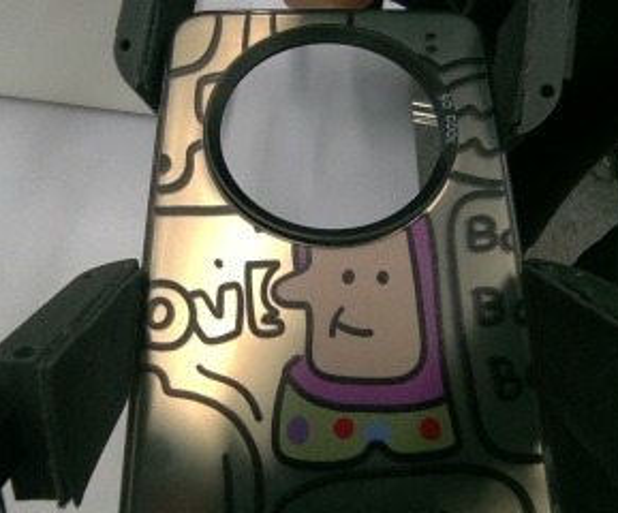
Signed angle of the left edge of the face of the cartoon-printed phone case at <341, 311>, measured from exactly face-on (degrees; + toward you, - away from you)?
6
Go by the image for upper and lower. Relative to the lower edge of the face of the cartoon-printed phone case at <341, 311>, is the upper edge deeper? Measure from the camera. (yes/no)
Yes.
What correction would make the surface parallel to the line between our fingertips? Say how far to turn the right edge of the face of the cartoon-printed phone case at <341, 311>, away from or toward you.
Turn it 2° away from me.
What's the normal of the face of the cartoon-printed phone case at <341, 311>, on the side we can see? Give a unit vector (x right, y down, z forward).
(0.03, -0.36, -0.93)
